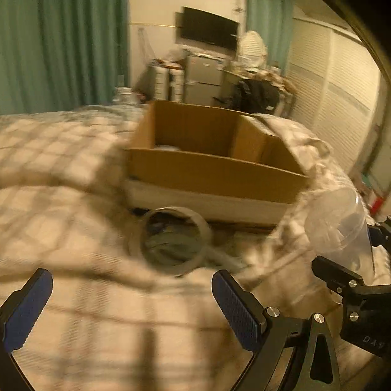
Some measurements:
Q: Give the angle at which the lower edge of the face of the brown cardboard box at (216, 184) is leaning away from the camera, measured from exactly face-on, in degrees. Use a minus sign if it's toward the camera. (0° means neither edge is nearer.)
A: 38
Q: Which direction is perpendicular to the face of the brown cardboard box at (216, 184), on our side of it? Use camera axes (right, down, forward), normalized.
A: (0.05, 0.65, -0.76)
